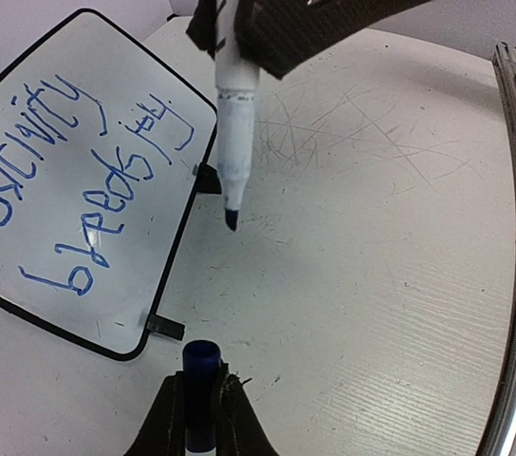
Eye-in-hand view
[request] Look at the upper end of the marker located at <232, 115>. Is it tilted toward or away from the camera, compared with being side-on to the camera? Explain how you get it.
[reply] Ends: upper <227, 0>; lower <235, 230>
Axis, lower to upper (right, down, forward): x=0.03, y=-0.86, z=-0.52
Result: Toward.
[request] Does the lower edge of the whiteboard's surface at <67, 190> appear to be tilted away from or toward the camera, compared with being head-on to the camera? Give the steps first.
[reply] Normal (right, down, forward): x=0.75, y=-0.25, z=-0.61
Result: Toward.
